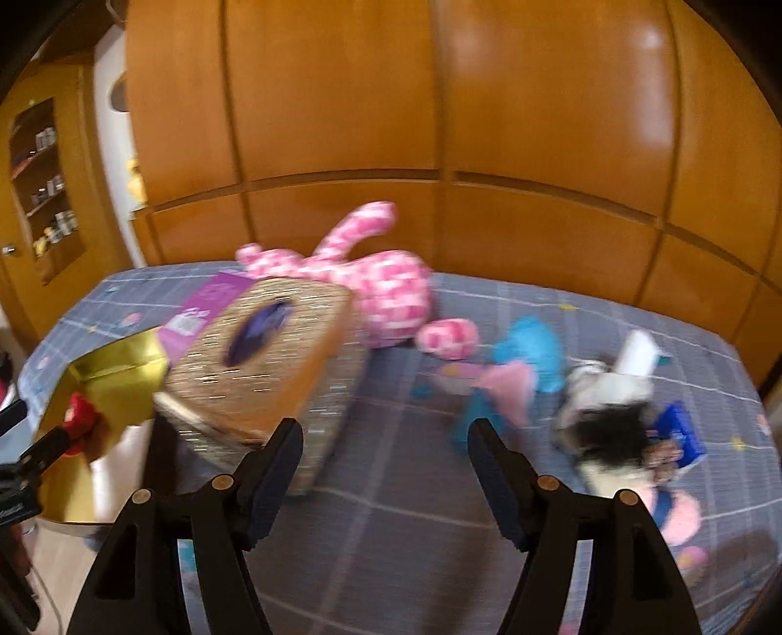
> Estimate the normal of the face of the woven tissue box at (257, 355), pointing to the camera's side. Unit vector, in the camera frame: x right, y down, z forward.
(0.03, -0.77, -0.63)
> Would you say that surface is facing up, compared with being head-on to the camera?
Yep
